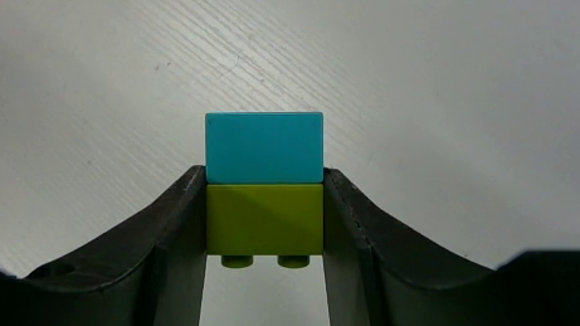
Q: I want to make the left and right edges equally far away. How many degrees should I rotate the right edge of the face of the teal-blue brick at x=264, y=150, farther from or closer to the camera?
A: 0°
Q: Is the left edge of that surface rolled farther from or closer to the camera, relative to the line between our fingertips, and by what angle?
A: closer by 1°
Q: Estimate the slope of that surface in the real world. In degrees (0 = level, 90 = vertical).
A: 13°
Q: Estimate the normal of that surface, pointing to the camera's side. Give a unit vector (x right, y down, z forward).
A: x=0.04, y=0.02, z=-1.00
